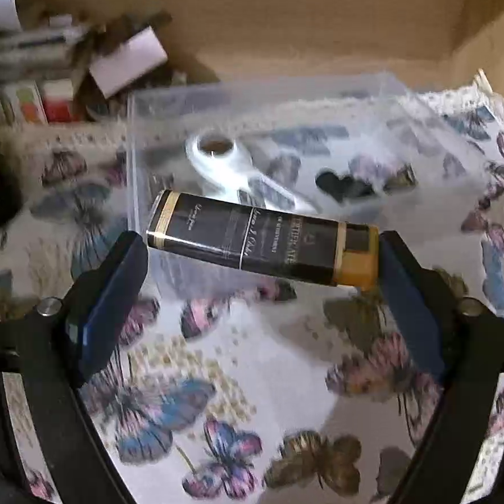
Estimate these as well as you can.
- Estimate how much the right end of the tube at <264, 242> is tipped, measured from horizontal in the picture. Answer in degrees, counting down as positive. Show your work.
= Ends: right <380, 263>; left <150, 213>
Result: 12
